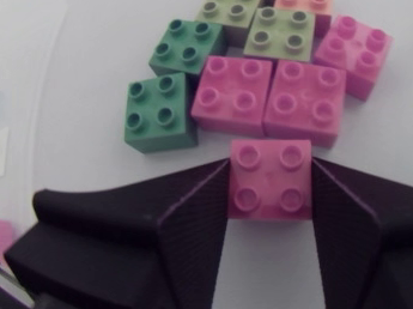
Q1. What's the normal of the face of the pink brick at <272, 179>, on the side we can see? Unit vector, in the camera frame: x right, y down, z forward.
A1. [-0.27, -0.09, -0.96]

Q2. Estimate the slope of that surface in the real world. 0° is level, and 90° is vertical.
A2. 10 deg

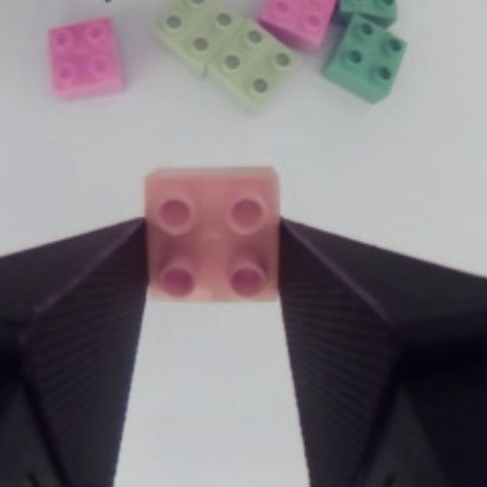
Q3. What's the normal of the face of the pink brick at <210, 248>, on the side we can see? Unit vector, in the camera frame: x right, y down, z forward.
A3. [0.11, 0.20, -0.97]

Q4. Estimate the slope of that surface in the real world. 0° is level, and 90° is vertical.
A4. 7 deg

